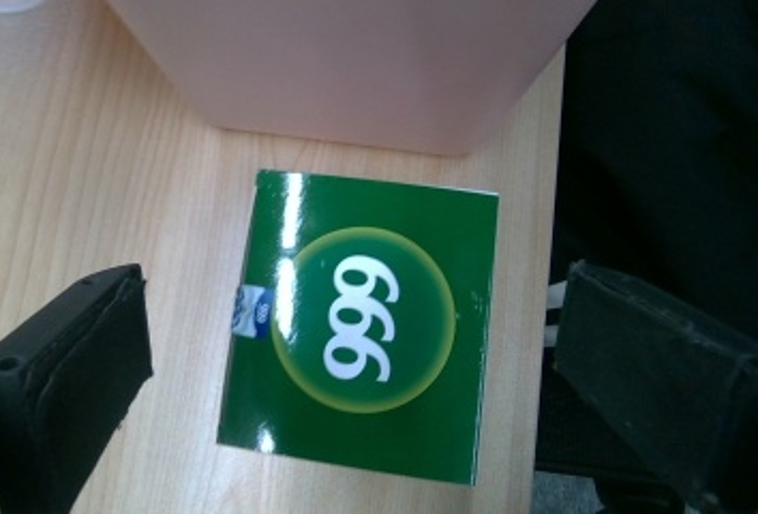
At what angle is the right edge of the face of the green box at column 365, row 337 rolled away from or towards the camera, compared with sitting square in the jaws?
towards the camera by 5°
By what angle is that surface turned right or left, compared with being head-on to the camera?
right by 2°
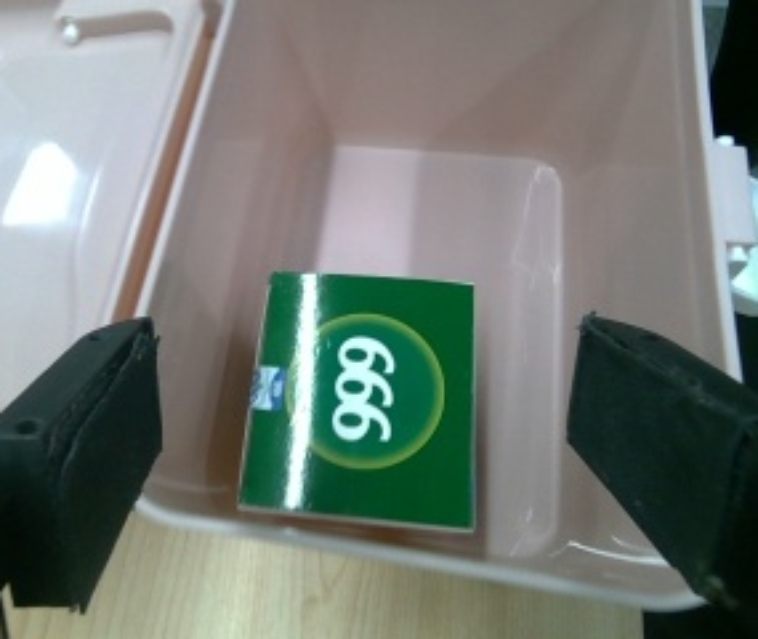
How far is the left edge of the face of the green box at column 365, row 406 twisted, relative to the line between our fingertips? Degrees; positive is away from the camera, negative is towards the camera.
6
